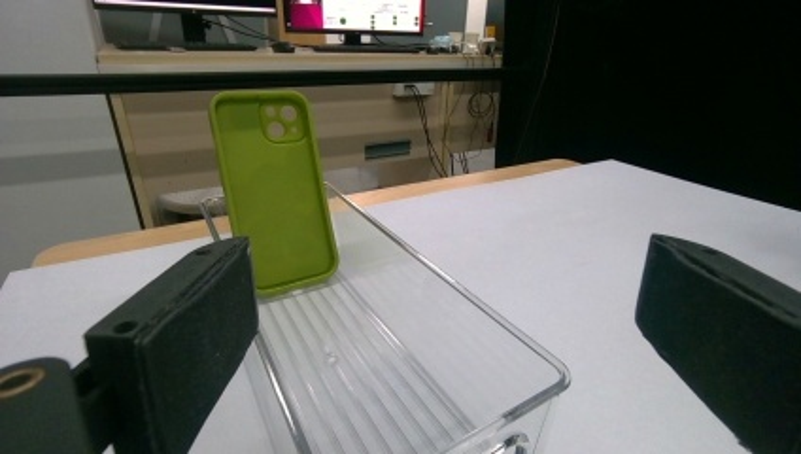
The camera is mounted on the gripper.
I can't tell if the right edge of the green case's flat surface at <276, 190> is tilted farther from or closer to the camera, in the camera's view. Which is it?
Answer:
farther
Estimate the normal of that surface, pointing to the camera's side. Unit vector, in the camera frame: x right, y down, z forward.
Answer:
(0.46, -0.05, -0.89)
